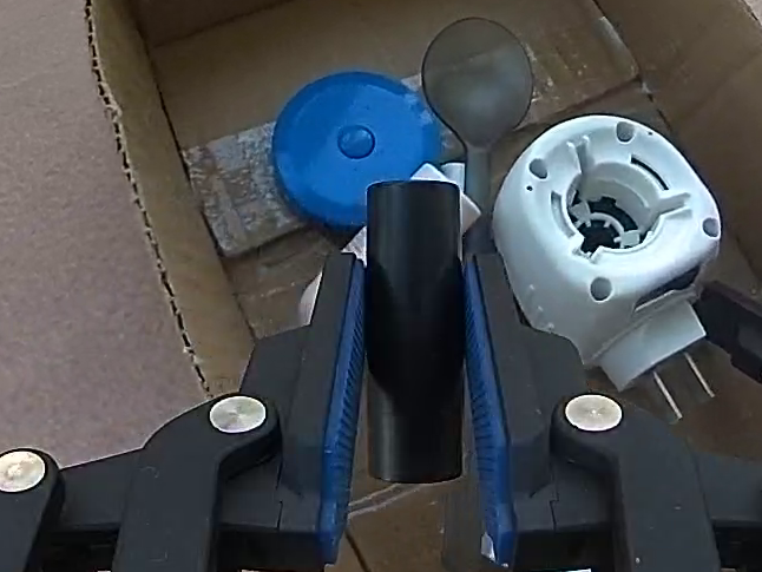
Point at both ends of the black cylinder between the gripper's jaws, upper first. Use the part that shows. x=410, y=181 and x=418, y=483
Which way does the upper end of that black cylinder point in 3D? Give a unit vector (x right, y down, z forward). (-0.02, -1.00, -0.03)
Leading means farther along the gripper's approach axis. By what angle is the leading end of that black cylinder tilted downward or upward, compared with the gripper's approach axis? up by 61 deg
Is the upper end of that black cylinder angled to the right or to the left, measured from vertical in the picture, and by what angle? left by 1 deg
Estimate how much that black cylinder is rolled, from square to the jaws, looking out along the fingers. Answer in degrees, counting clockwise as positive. -2
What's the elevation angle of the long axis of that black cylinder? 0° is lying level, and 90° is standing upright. 14 deg
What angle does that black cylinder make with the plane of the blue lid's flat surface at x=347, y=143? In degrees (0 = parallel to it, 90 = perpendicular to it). 14 deg
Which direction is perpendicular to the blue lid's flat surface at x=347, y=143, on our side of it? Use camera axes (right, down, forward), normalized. (0.03, -0.22, -0.98)
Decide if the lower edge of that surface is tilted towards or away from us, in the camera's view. towards
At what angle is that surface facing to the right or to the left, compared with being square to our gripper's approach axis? right by 4 deg
